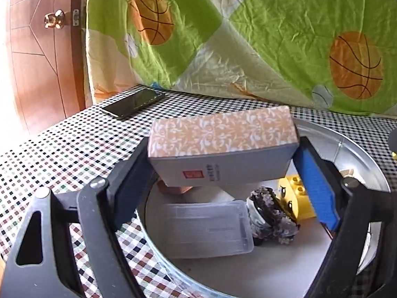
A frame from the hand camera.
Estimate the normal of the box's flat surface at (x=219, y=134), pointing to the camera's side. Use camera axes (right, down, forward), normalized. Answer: [-0.15, -0.44, -0.89]
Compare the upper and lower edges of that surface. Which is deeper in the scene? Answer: Upper
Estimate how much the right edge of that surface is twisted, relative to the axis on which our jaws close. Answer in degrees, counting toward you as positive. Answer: 4
